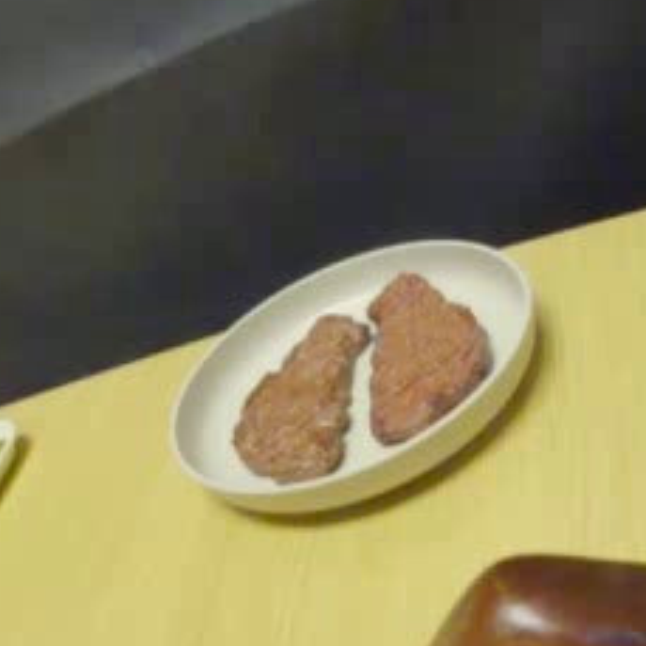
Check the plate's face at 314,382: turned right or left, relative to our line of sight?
Left.

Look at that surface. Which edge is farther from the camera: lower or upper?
The upper edge.

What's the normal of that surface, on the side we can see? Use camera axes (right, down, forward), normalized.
[-0.47, -0.74, -0.48]

